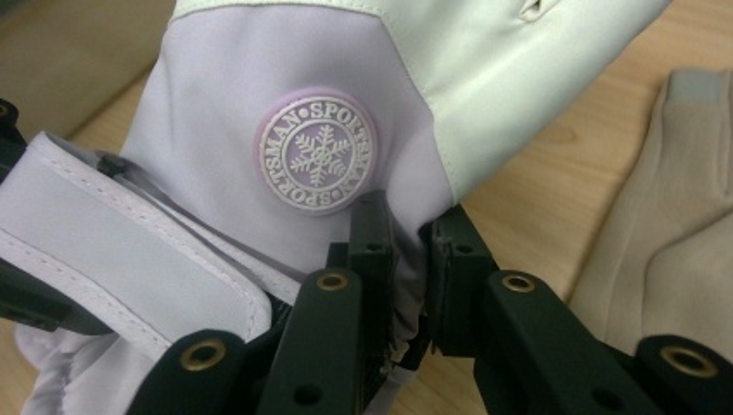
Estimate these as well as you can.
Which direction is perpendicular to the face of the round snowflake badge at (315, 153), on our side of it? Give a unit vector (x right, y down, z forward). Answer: x=0.14, y=0.28, z=-0.95
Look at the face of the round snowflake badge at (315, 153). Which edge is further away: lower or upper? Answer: The lower edge.
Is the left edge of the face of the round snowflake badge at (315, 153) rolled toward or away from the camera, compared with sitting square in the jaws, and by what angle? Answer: Toward the camera by 8°.
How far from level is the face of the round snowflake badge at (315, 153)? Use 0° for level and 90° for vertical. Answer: 45°.
